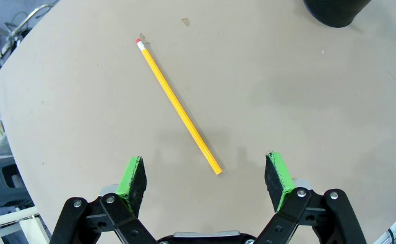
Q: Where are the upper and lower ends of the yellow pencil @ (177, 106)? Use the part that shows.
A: (137, 39) and (219, 173)
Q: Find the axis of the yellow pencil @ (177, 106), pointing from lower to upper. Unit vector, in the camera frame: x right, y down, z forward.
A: (-0.53, -0.84, 0.08)
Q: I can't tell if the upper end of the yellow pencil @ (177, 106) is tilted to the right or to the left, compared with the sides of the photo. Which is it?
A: to the left
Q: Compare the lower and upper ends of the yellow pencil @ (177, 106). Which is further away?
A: the upper end
